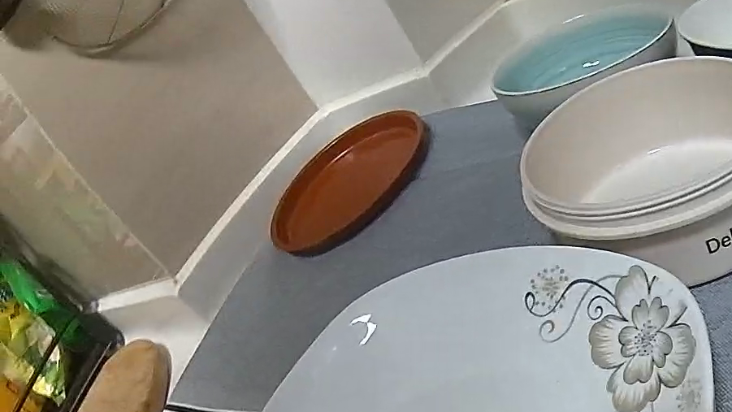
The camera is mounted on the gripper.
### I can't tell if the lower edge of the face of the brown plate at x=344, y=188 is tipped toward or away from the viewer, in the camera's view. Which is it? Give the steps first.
Normal (right, down, forward): [-0.59, -0.66, -0.46]
Result: toward

